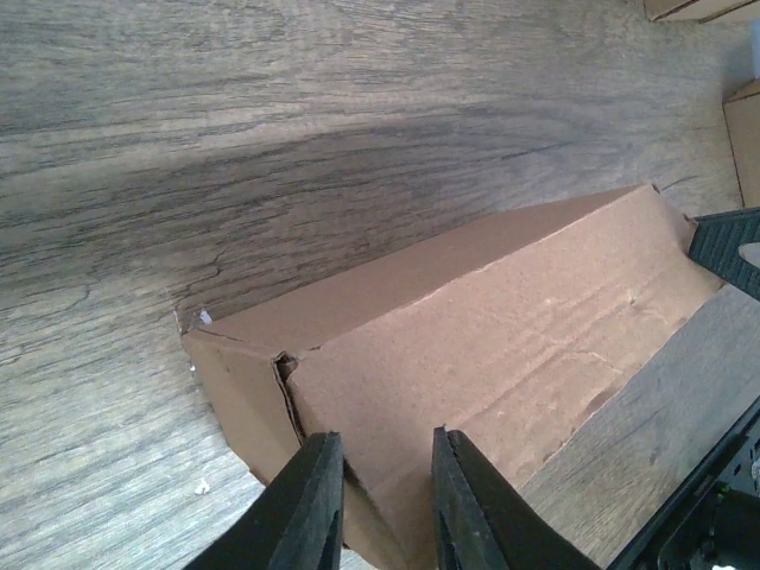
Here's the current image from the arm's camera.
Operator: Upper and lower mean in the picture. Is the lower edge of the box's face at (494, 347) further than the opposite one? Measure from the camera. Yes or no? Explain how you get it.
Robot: Normal (right, down, forward): x=0.36, y=-0.47, z=-0.81
Result: no
